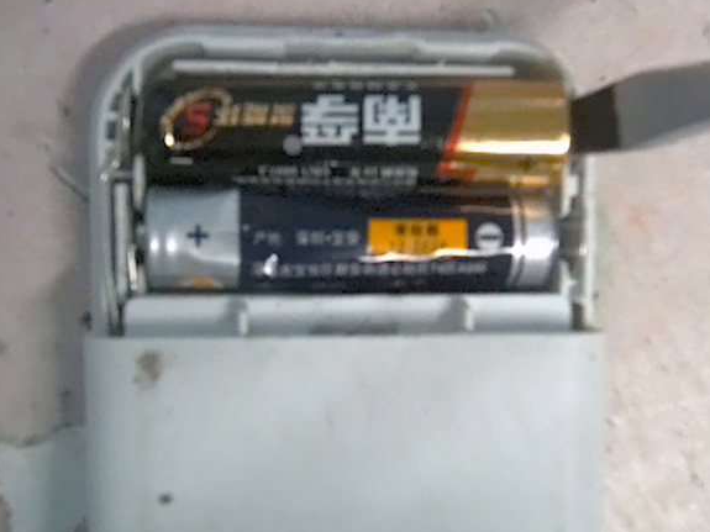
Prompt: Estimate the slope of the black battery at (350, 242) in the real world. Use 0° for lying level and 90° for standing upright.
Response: 0 degrees

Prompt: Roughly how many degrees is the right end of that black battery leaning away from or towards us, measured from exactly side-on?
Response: 7 degrees away from us

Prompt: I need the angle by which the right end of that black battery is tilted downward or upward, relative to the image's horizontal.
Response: 1 degree downward

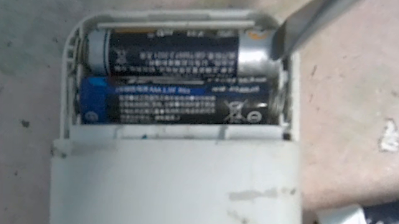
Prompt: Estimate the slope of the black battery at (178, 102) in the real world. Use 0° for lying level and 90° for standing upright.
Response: 6 degrees

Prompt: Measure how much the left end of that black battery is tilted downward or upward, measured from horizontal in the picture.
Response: 1 degree upward

